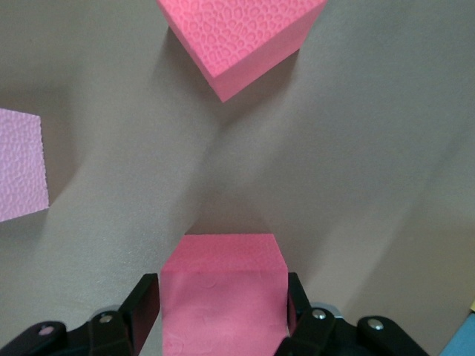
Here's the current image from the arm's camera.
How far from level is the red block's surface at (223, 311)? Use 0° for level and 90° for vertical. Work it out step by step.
Normal (right, down, forward): x=0.00, y=0.02, z=-1.00
Up: x=-0.01, y=0.10, z=-0.99
Result: 4°.
